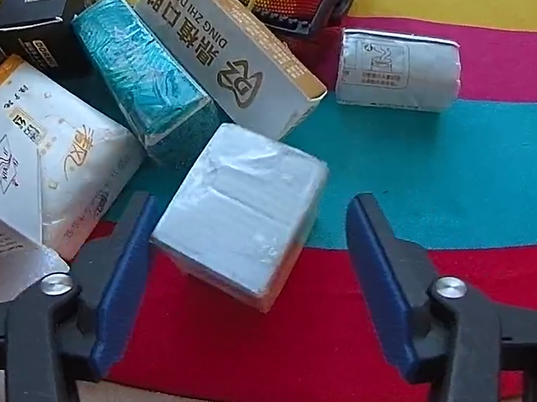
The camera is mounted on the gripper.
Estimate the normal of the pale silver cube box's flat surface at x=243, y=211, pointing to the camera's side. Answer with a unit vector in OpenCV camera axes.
(0.00, -0.32, -0.95)
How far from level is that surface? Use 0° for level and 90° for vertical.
2 degrees.
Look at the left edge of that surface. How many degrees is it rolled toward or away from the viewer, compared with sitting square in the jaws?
2 degrees away.
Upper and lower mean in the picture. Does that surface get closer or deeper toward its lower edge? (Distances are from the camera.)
Closer.
